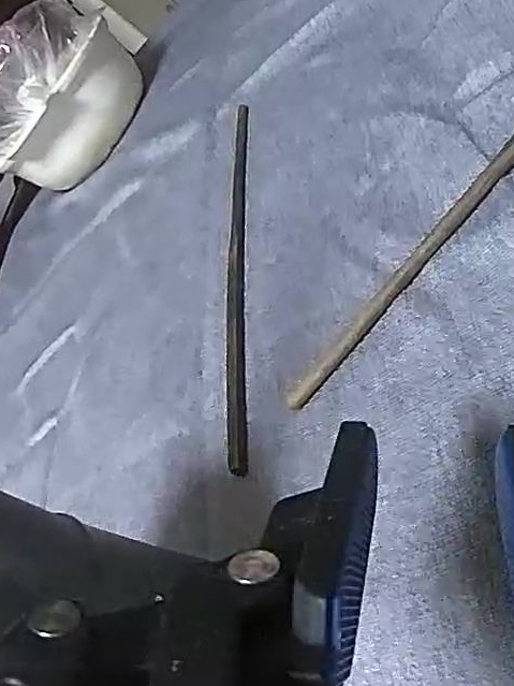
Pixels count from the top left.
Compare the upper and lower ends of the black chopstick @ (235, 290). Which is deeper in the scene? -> Upper
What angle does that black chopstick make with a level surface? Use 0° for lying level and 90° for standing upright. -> 1 deg
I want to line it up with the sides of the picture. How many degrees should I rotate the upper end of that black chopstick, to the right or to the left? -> Turn it 1 deg left
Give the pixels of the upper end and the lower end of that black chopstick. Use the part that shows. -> (243, 104) and (238, 477)
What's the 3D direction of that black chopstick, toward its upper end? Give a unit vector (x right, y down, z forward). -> (-0.02, -0.79, 0.61)
